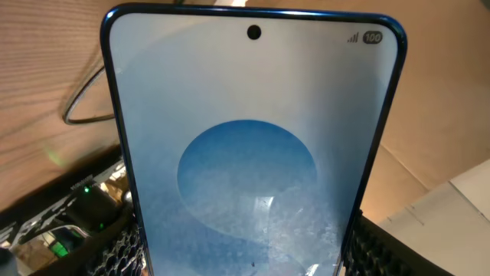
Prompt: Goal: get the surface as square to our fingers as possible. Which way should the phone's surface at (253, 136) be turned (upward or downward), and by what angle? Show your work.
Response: Normal (right, down, forward): (-0.02, 0.38, -0.92)
Fingers: (0.01, -0.44, 0.90)
Result: Turn it 3° down

